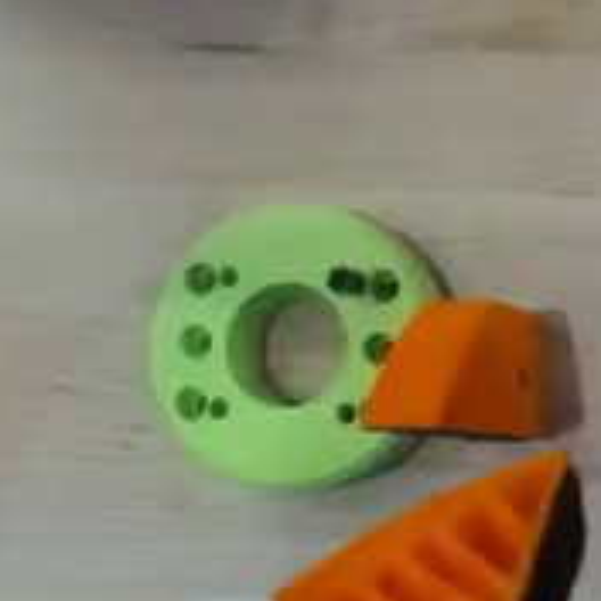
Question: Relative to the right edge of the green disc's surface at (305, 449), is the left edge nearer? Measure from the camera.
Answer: no

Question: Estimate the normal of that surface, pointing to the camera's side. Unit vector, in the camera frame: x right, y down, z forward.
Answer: [-0.46, -0.14, -0.88]

